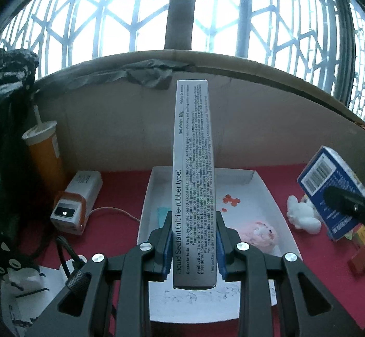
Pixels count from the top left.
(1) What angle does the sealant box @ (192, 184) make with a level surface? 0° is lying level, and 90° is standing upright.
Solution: 36°
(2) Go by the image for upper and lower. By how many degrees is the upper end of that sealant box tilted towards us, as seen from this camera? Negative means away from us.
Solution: -21
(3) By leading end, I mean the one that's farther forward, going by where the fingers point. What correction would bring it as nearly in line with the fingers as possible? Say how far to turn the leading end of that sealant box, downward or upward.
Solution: turn it 58° downward
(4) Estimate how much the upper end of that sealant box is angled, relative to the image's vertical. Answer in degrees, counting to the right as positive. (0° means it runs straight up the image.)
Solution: -1
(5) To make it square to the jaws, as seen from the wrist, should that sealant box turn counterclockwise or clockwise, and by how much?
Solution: turn it 2° clockwise
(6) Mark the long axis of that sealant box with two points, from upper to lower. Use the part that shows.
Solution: (190, 79) and (195, 289)
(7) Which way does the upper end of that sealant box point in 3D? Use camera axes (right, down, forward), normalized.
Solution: [0.00, -0.94, 0.33]
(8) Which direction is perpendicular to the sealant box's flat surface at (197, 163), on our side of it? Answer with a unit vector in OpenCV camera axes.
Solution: [-0.07, -0.32, -0.94]
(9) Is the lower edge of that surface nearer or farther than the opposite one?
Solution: nearer
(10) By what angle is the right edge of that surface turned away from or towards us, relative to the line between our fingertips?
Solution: 1° towards us
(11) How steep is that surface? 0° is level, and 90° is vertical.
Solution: 37°
